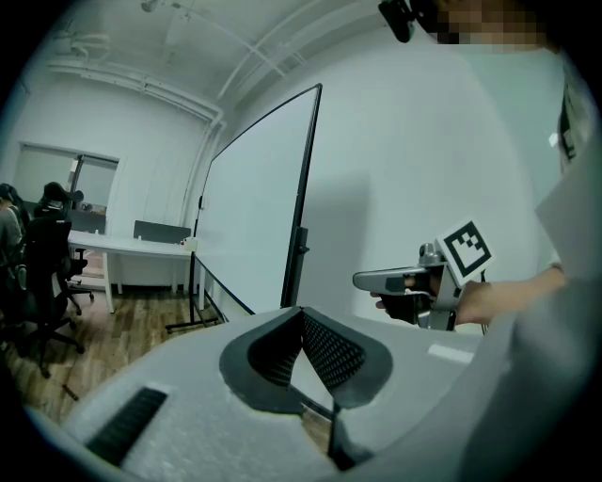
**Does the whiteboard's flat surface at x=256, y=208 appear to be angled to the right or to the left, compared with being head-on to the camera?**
Left.

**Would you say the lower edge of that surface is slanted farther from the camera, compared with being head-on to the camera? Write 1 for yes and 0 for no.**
0

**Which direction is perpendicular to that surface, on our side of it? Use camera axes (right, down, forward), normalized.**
(-0.62, -0.10, -0.78)

